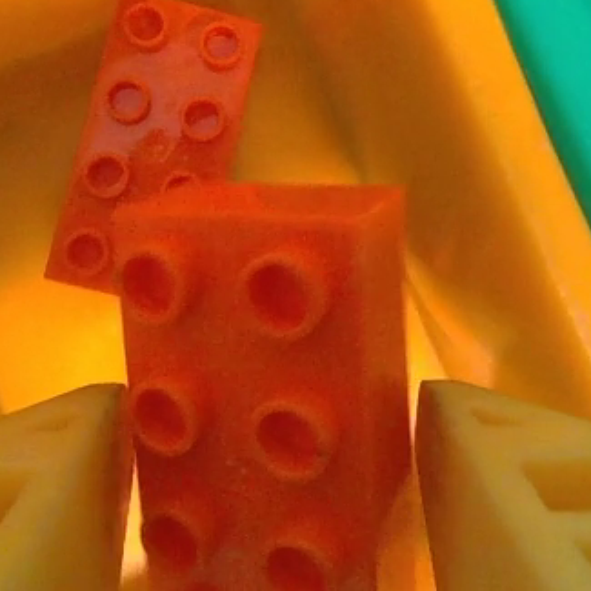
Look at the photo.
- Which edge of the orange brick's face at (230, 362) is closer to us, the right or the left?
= Right.
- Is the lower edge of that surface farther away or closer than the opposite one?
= Farther away.
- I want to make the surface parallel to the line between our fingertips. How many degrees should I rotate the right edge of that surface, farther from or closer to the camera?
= Turn it 17 degrees farther from the camera.
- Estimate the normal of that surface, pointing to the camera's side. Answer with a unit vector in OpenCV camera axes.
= (-0.25, 0.27, -0.93)
